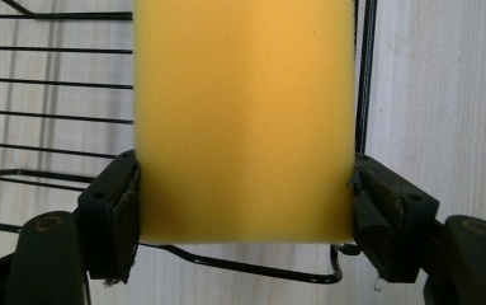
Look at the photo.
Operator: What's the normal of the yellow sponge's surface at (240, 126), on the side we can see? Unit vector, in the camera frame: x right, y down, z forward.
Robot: x=0.04, y=0.06, z=-1.00
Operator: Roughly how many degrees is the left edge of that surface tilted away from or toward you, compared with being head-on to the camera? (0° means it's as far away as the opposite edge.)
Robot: Toward by 2°.
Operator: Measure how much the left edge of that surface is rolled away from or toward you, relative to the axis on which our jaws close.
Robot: Away by 3°.
